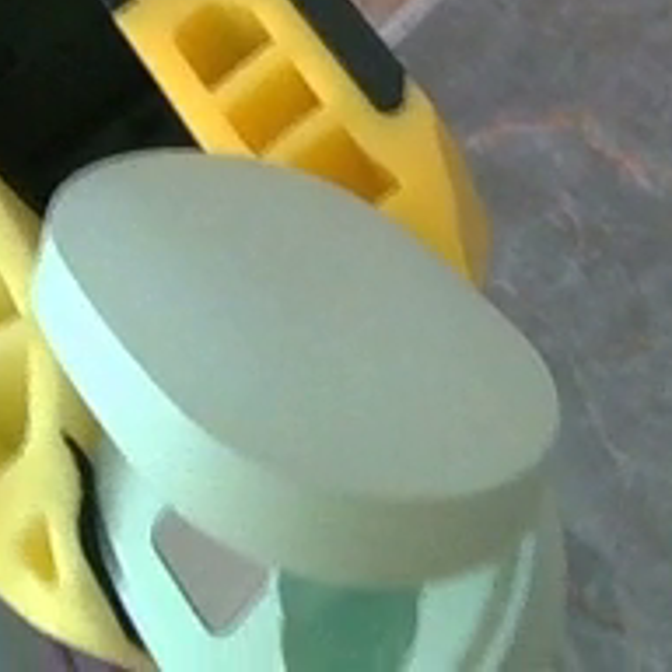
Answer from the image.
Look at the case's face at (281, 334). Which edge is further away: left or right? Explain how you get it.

Normal (right, down, forward): (0.23, -0.80, -0.55)
Result: the right edge

